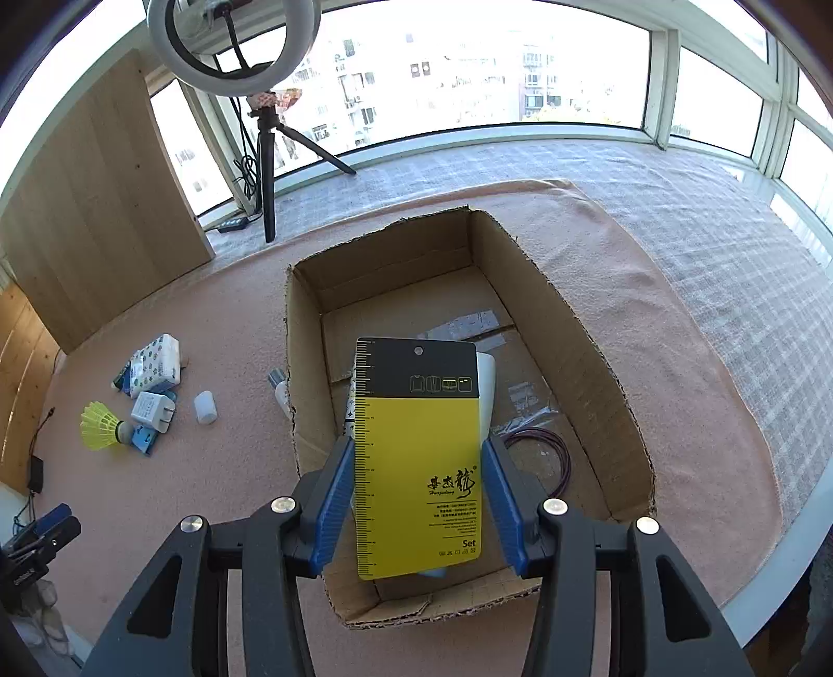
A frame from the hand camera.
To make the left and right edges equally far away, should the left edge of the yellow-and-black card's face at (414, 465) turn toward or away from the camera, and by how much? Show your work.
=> Normal (right, down, forward): (0.15, -0.29, -0.94)
Result: turn it 8 deg away from the camera
